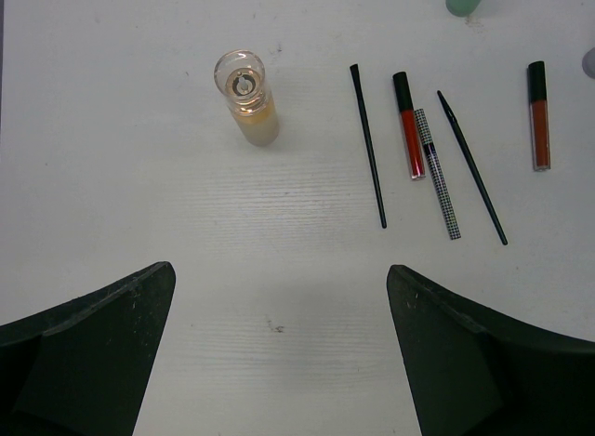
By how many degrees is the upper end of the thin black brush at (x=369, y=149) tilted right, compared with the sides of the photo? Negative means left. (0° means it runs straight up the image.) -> -11
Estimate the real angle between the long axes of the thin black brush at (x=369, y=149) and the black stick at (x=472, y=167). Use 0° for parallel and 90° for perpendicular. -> 11°
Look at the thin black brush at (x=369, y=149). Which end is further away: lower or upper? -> the upper end
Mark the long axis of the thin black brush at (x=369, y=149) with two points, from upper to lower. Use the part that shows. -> (x=353, y=64) and (x=385, y=228)
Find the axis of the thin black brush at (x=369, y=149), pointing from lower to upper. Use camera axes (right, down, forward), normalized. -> [-0.17, -0.98, 0.08]
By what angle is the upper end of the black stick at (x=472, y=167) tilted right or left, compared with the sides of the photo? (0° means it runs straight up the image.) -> left by 23°
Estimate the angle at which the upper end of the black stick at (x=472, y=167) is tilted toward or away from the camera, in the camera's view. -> away from the camera by 2°
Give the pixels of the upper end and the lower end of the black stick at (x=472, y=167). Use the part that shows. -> (x=439, y=90) and (x=506, y=245)
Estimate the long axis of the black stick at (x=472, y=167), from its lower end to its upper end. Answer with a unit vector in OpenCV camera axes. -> [-0.36, -0.93, 0.09]
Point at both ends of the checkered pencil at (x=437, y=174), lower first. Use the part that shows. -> (x=455, y=239) and (x=417, y=109)
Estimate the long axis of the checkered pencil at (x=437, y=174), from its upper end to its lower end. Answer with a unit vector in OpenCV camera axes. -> [0.26, 0.96, -0.07]
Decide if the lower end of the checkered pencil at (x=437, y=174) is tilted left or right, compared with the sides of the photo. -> right
